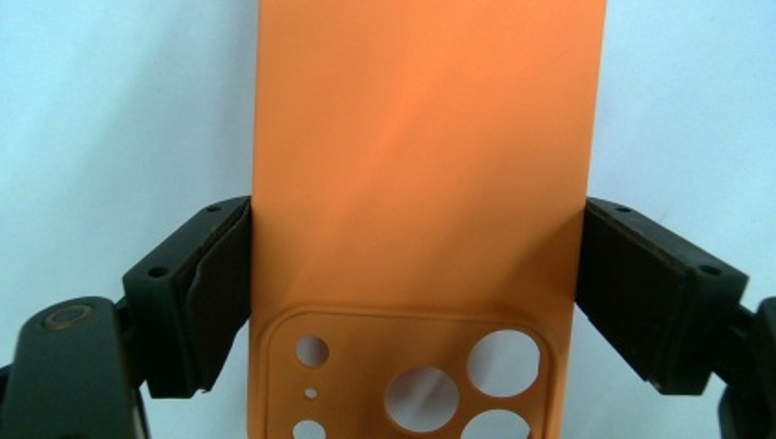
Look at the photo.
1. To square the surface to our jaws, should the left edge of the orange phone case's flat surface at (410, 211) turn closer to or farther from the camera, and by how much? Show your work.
Normal (right, down, forward): [0.02, 0.08, -1.00]
Line between the fingertips: [1.00, 0.01, 0.00]
Result: Turn it farther from the camera by 1 deg
